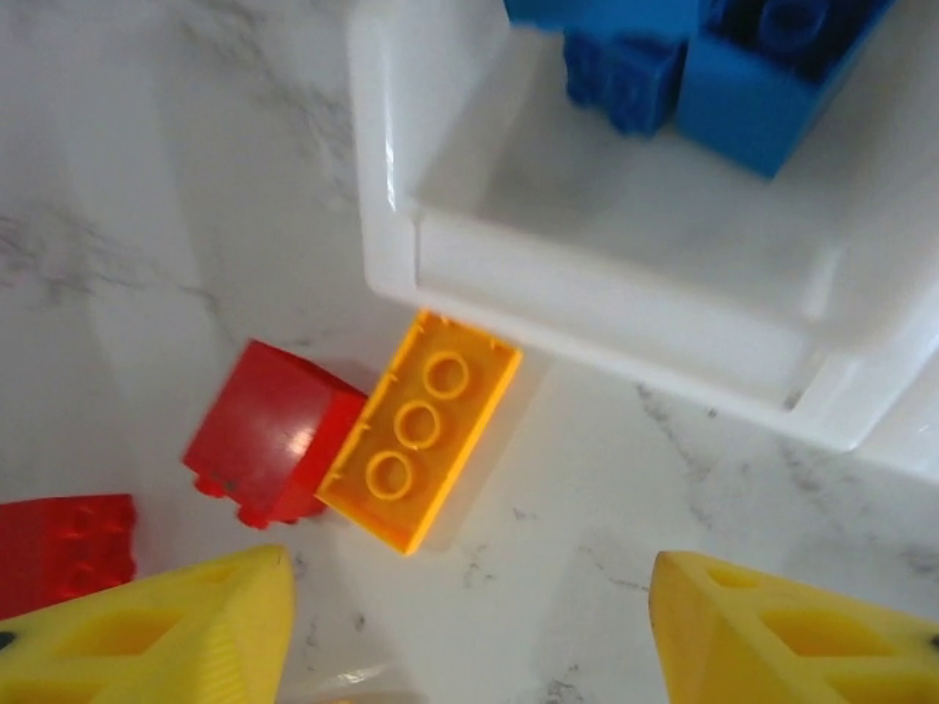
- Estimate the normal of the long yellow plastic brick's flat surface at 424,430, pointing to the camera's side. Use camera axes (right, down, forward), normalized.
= (-0.23, -0.17, -0.96)
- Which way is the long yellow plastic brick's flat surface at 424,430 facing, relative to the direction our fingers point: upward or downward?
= up
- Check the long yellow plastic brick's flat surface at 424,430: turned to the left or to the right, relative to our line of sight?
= left
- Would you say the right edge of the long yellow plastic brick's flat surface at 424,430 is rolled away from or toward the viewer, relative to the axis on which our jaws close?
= toward
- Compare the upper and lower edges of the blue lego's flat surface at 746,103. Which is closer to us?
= upper
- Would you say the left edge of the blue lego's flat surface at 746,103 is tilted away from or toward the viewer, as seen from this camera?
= away
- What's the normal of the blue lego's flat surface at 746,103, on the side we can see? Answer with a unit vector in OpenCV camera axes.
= (-0.52, 0.85, -0.03)
